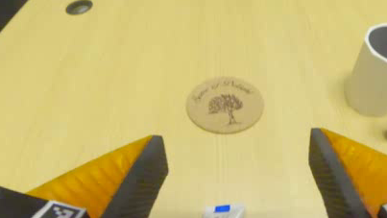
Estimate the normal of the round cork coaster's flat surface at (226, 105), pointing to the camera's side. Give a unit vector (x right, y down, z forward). [-0.15, -0.61, -0.78]
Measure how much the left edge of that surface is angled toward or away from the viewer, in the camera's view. Away by 6 degrees.
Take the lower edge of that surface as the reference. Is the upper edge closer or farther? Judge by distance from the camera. Farther.
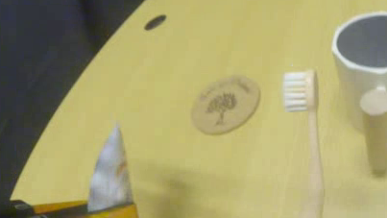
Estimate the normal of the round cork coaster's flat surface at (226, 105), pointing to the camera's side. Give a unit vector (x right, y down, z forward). [-0.48, -0.60, -0.64]
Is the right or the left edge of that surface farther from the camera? Left.
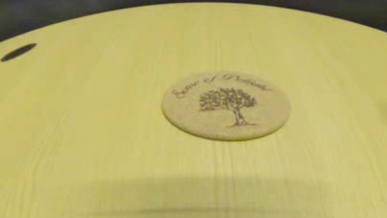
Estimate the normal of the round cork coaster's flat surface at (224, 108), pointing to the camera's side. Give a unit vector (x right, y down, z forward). [-0.01, -0.80, -0.60]
